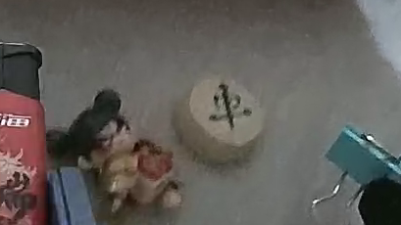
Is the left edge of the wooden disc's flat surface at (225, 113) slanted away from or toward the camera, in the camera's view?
toward

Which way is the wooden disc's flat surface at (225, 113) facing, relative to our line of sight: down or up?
up

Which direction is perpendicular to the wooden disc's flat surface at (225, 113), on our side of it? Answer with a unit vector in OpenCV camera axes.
(0.42, -0.55, -0.72)

